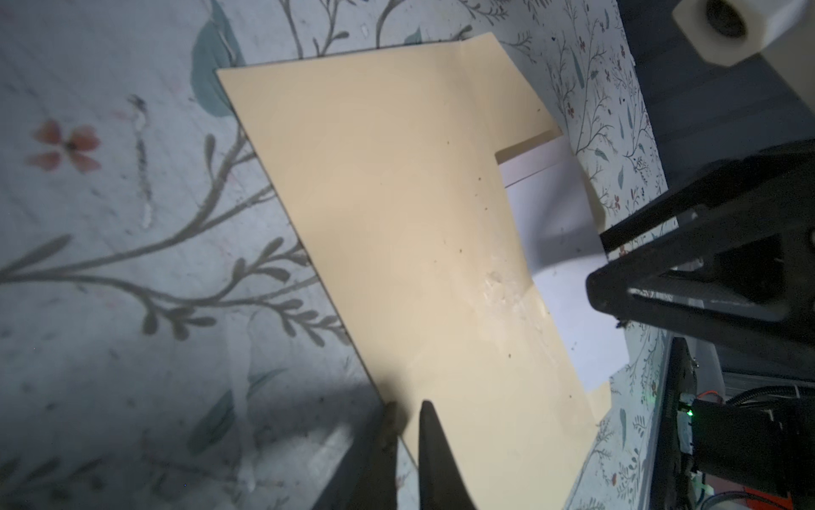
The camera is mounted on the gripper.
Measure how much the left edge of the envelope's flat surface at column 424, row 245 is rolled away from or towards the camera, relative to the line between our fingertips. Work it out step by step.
Normal (right, down, forward): x=0.57, y=-0.11, z=-0.81
Line between the fingertips: x=1.00, y=0.00, z=0.01
Result: 34 degrees towards
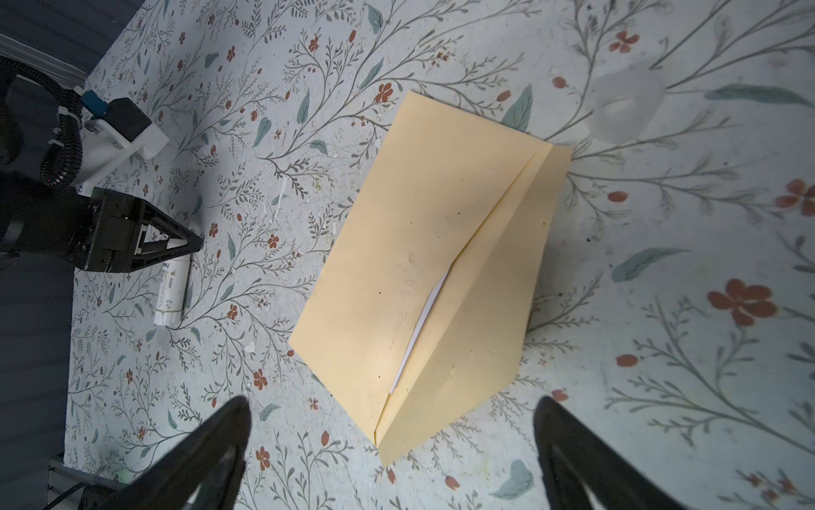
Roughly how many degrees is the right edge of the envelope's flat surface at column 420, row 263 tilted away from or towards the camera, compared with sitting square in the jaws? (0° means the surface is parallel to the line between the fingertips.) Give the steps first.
Normal (right, down, forward): x=-0.40, y=-0.07, z=-0.91
Line between the fingertips: x=1.00, y=0.00, z=0.06
Result: 27 degrees towards
